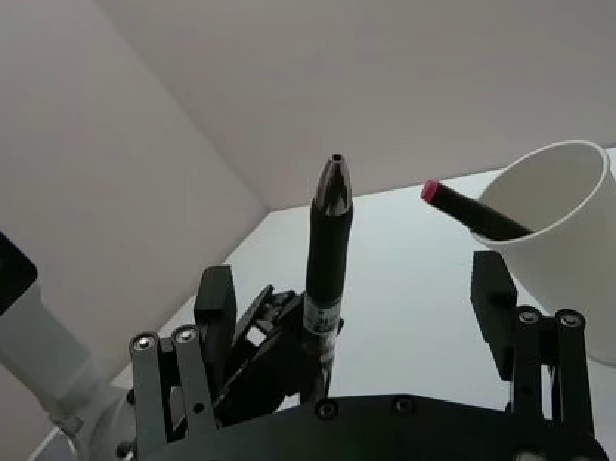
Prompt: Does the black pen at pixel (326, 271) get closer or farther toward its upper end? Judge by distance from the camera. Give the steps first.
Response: Ends: upper (335, 154); lower (316, 402)
Axis, lower to upper (right, down, forward): [0.03, -0.64, -0.77]
Result: Closer.

